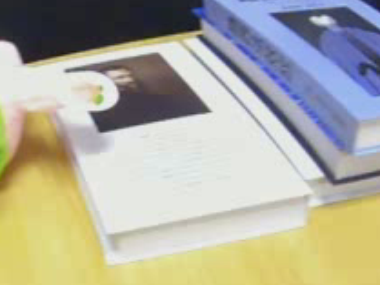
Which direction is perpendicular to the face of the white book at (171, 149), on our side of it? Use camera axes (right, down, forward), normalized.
(0.02, -0.80, -0.60)
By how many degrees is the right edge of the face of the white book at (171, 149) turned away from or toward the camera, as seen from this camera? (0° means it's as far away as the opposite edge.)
0°
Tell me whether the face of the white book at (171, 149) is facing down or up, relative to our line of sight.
up
